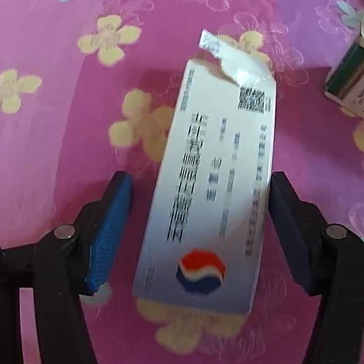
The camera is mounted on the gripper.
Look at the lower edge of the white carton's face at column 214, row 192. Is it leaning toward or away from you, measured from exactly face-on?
Toward
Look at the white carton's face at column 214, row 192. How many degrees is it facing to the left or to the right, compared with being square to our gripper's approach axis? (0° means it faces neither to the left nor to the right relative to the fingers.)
Right by 3°
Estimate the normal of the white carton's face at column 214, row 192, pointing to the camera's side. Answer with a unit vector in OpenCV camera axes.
(0.00, -0.22, -0.98)
